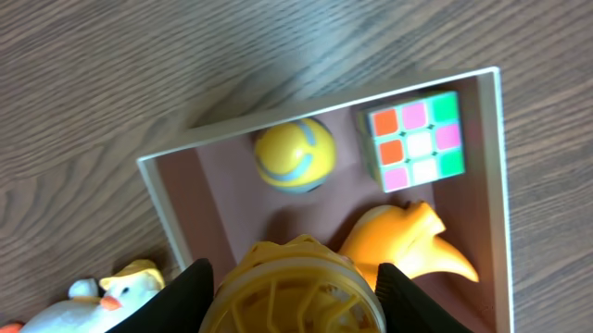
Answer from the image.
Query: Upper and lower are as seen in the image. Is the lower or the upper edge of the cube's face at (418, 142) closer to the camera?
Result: Upper
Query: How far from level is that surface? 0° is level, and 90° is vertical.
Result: 1°
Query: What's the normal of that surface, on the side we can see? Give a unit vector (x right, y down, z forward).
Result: (0.03, 0.26, -0.96)
